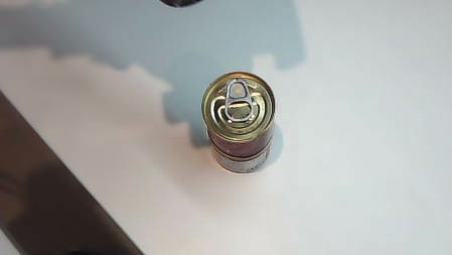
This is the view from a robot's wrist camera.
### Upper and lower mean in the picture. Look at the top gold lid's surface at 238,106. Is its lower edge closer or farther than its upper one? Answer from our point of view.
Closer

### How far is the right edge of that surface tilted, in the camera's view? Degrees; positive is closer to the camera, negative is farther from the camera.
3

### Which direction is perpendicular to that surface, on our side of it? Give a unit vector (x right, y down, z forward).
(-0.07, -0.32, -0.94)

